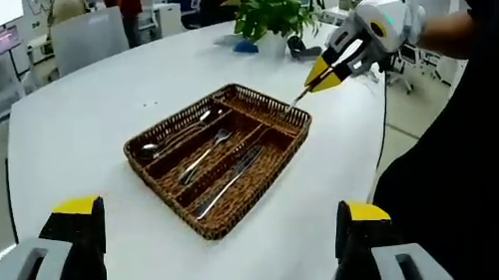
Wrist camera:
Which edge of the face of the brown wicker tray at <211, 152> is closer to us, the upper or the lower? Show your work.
Normal (right, down, forward): (0.08, -0.72, -0.69)
Result: the lower edge
